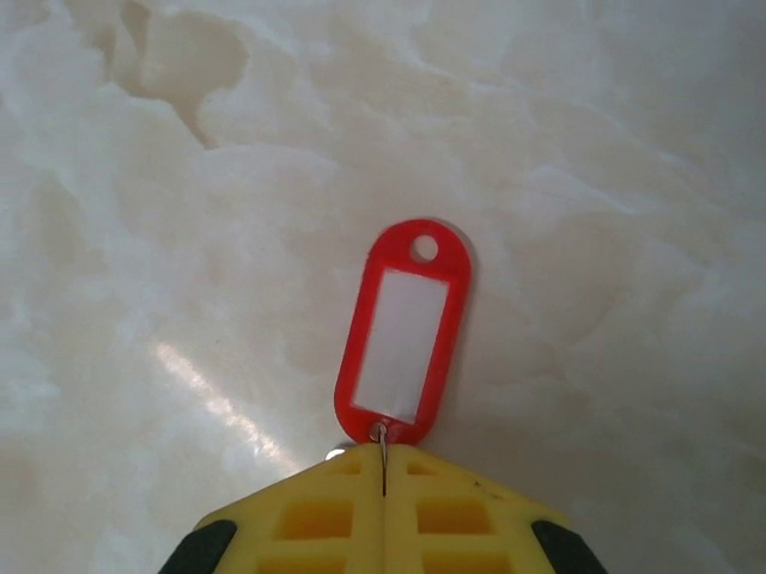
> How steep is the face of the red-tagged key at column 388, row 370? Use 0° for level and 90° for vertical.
6°
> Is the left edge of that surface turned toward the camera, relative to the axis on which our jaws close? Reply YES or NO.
NO
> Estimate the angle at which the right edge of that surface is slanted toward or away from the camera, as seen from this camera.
7° toward
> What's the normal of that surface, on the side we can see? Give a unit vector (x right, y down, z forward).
(-0.14, -0.12, -0.98)
